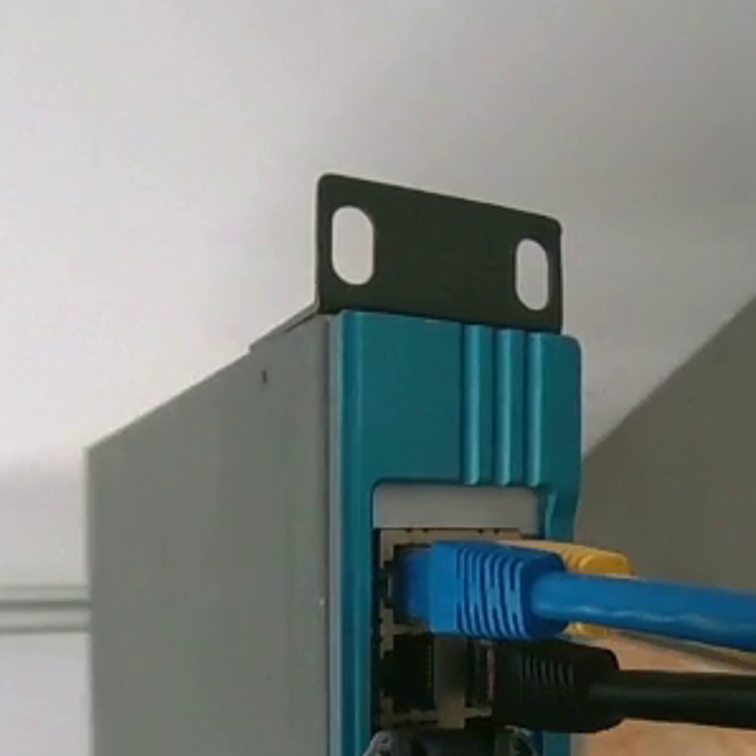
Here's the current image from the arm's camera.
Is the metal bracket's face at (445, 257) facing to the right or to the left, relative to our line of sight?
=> right
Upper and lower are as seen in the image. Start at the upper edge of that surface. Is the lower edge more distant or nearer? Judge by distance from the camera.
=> nearer
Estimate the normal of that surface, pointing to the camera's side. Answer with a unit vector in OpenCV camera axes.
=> [0.38, -0.21, -0.90]
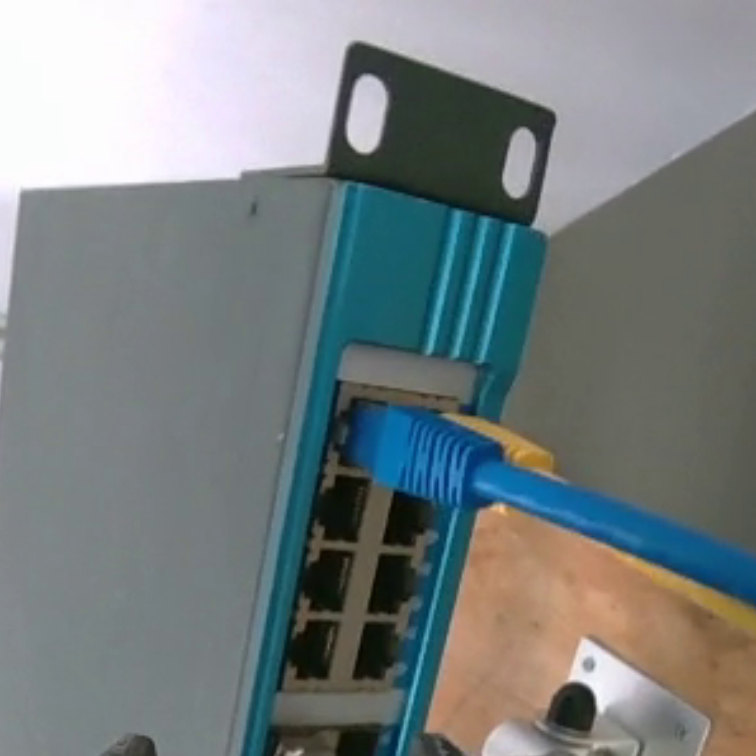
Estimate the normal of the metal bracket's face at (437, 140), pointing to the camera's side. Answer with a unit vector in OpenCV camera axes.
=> [0.49, 0.08, -0.87]
